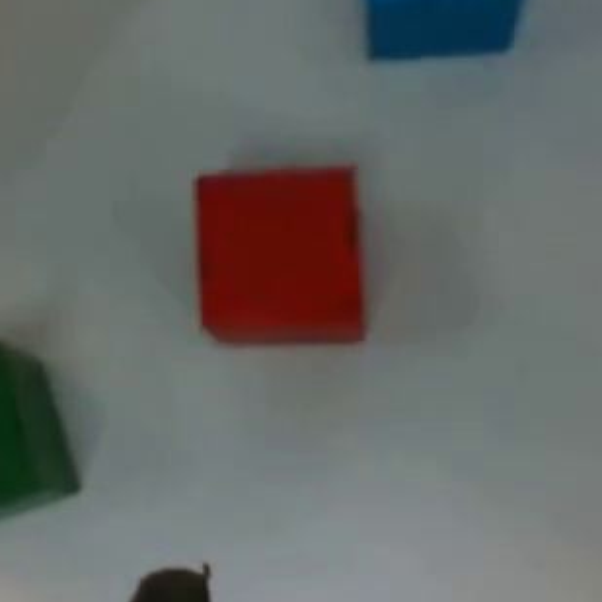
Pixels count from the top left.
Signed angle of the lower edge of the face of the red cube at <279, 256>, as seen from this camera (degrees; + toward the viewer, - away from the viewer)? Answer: 14
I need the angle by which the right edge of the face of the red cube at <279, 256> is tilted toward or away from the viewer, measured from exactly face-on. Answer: 5 deg toward the viewer
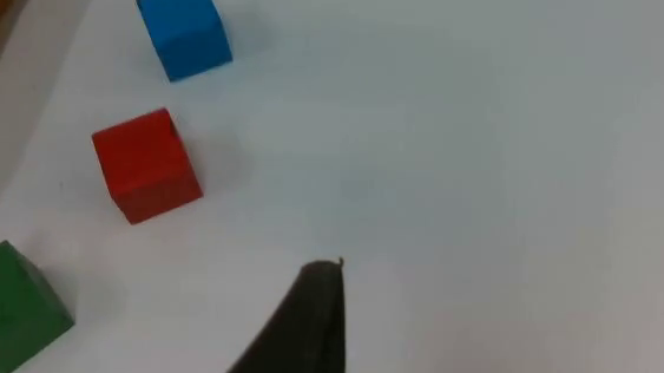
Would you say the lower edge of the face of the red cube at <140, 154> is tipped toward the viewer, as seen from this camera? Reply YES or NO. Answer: YES
